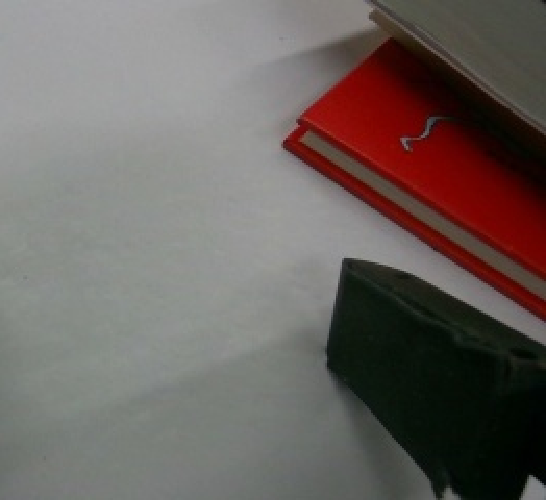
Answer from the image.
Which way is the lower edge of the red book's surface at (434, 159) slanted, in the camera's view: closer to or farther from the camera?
Closer to the camera.

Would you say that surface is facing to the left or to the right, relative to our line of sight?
To the right.

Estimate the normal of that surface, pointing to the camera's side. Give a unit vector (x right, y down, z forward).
[0.31, -0.46, -0.83]

